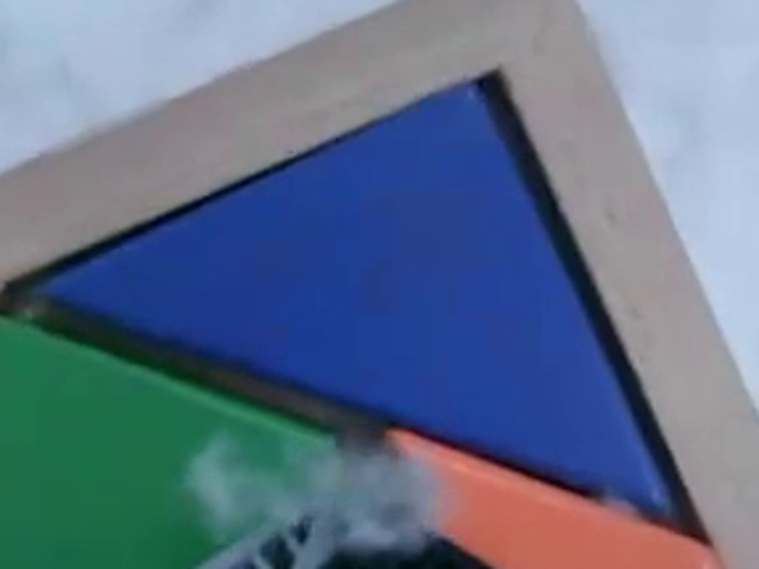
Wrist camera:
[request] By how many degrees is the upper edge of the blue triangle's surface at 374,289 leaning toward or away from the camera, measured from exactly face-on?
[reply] toward the camera by 4°
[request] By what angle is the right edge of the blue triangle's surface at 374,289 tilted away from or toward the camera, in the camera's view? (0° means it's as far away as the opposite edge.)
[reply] away from the camera by 1°
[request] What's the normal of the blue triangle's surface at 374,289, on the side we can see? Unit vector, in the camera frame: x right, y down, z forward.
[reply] [0.02, 0.06, -1.00]
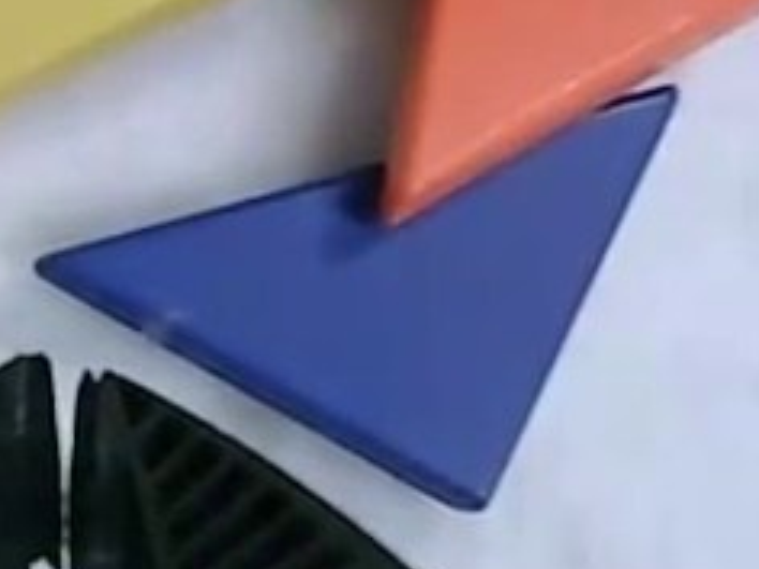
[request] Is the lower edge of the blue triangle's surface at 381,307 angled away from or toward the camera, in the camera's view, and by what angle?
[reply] toward the camera by 3°
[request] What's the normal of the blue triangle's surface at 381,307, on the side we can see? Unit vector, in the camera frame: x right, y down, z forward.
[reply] [0.32, -0.07, -0.94]
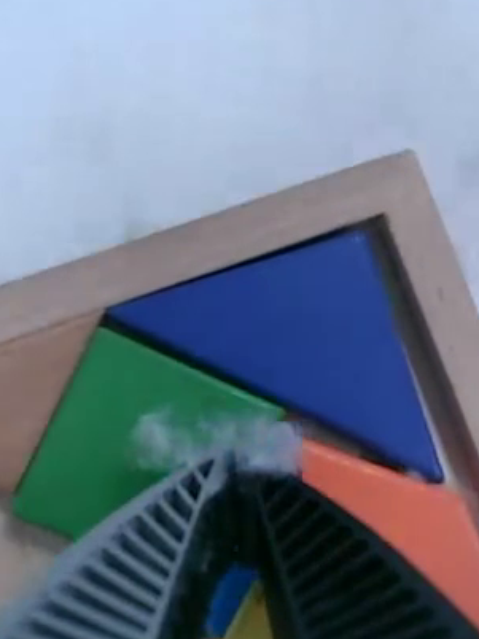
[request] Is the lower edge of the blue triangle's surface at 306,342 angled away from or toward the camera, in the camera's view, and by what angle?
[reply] toward the camera by 1°
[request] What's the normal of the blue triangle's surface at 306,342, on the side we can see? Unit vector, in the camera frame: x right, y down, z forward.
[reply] [0.04, -0.04, -1.00]
